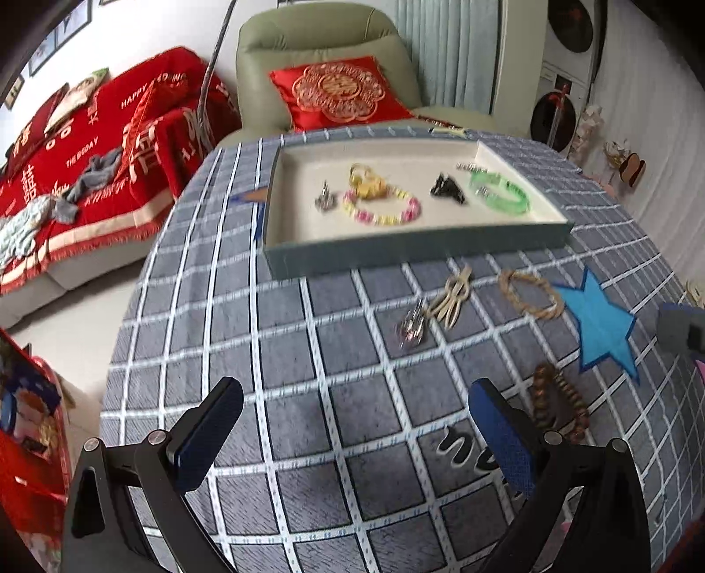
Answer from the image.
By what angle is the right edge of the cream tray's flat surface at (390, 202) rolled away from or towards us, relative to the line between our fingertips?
Towards us by 1°
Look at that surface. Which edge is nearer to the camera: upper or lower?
The lower edge
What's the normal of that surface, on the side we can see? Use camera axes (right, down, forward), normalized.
[-0.02, -0.65, -0.76]
